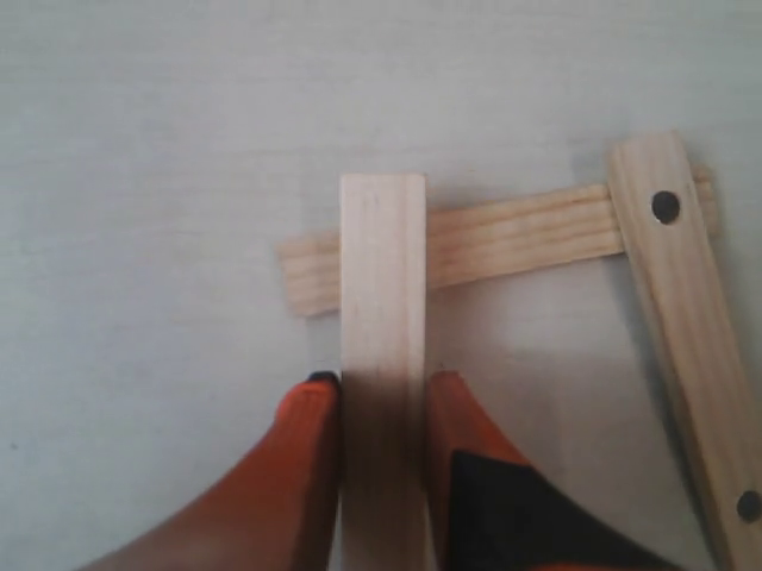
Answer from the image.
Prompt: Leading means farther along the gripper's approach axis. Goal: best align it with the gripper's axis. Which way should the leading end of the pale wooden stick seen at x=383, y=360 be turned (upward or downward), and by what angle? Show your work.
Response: Ends: upper x=383, y=175; lower x=383, y=570
Axis, lower to upper (right, down, forward): (0.00, -1.00, 0.00)
Fingers: (0.00, -0.39, 0.92)
Result: Turn it down by 67 deg

